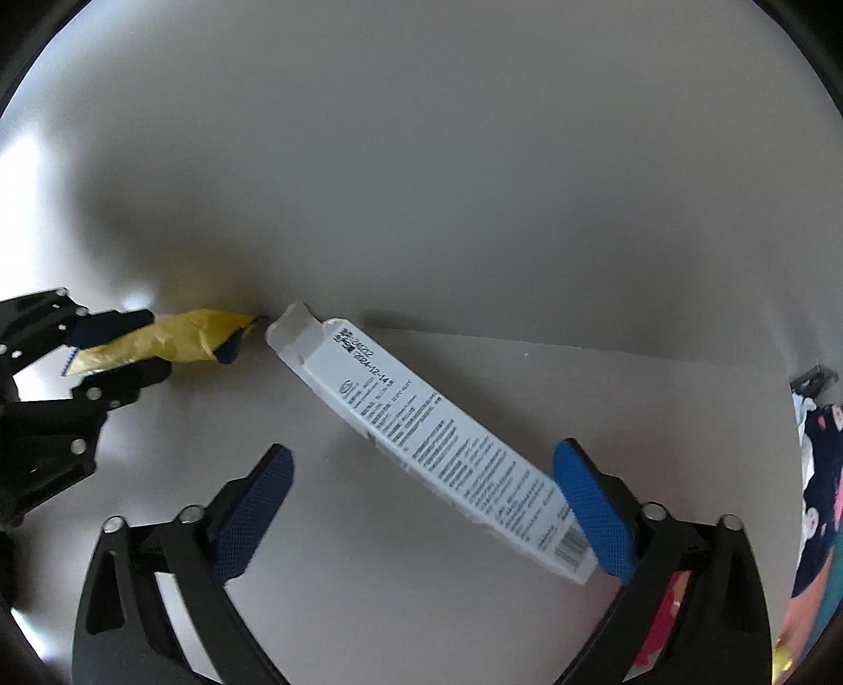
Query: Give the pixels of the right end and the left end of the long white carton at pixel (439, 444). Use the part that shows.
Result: (601, 566) and (285, 308)
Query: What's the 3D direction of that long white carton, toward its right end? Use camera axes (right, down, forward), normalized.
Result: (0.76, 0.60, -0.25)
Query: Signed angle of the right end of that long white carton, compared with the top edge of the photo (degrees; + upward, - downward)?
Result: -39
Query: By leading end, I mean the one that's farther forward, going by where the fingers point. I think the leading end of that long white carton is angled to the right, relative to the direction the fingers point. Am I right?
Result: No
